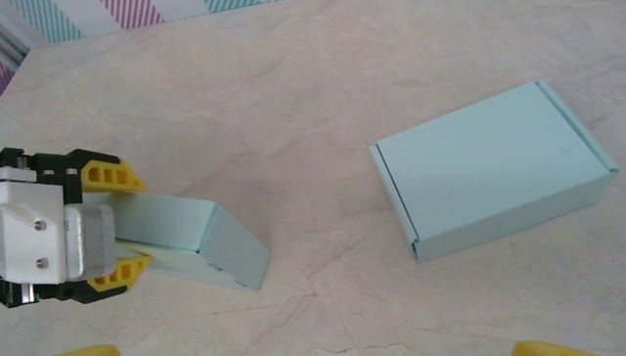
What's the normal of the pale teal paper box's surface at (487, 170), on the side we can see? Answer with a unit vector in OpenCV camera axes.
x=-0.28, y=-0.51, z=-0.81
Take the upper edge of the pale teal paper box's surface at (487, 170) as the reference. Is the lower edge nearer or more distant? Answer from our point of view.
nearer
